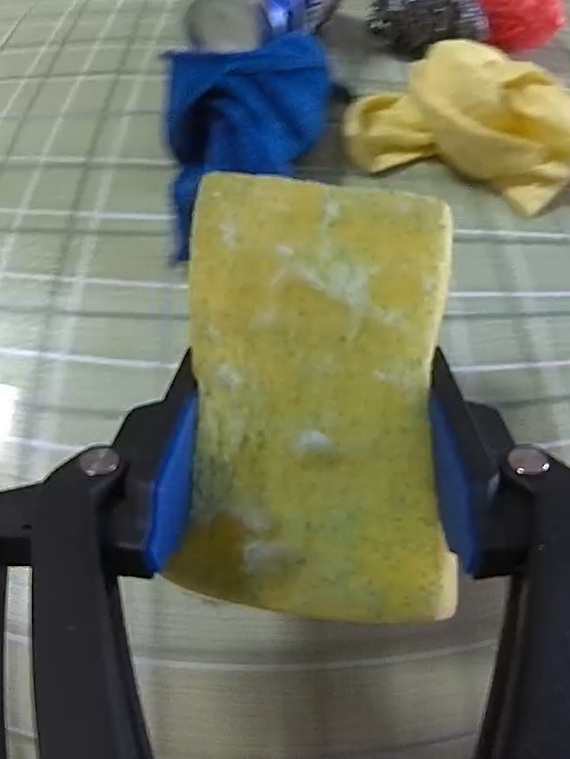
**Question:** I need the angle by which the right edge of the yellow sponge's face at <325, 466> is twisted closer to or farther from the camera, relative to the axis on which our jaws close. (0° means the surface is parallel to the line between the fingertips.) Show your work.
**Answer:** Normal (right, down, forward): (-0.06, -0.07, -1.00)
Line between the fingertips: (1.00, 0.01, -0.03)
Result: 2 degrees closer to the camera.

